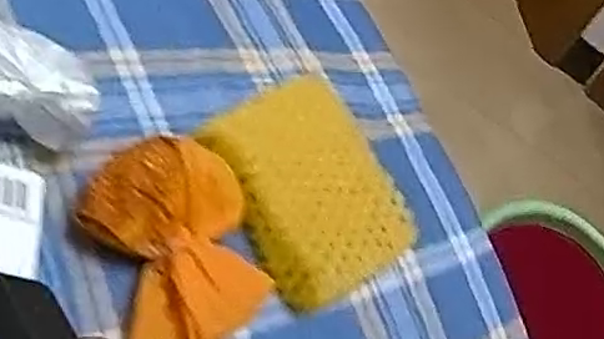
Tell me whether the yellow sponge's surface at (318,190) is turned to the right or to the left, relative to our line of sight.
To the right.
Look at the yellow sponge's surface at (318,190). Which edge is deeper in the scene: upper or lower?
The upper edge.
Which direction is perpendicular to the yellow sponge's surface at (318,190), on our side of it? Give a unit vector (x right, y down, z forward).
(0.64, -0.51, -0.57)
